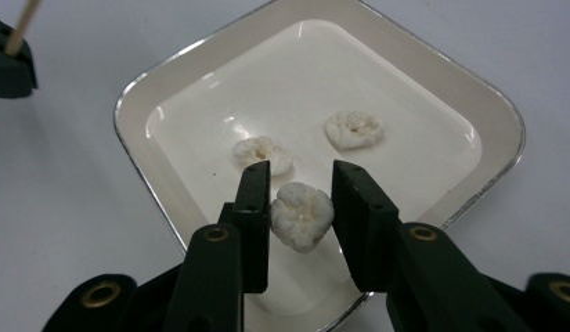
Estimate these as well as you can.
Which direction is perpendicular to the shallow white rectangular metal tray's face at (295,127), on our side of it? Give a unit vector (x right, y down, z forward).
x=-0.07, y=-0.47, z=-0.88
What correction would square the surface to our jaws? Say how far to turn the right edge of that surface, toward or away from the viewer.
Turn it away from the viewer by 6°
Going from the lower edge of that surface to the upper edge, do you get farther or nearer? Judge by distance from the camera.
Farther
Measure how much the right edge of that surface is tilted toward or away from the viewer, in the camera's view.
Toward by 3°
